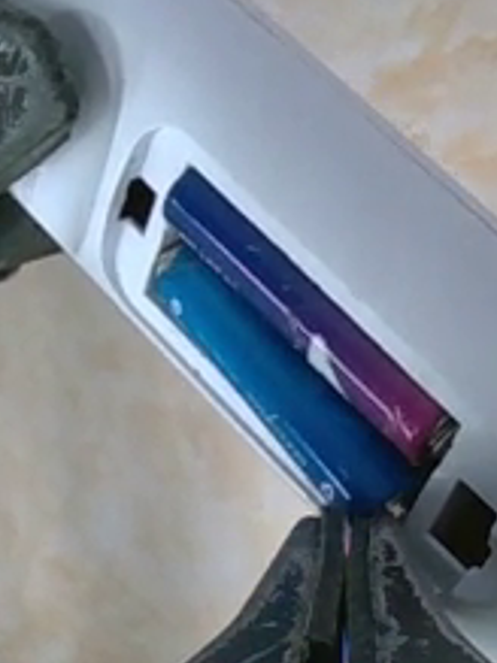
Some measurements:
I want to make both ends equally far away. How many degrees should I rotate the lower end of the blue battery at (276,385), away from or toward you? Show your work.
Ends: lower (394,510); upper (157,259)
Axis, upper to lower (right, down, forward): [0.63, 0.67, -0.40]
Result: turn it 21° away from me
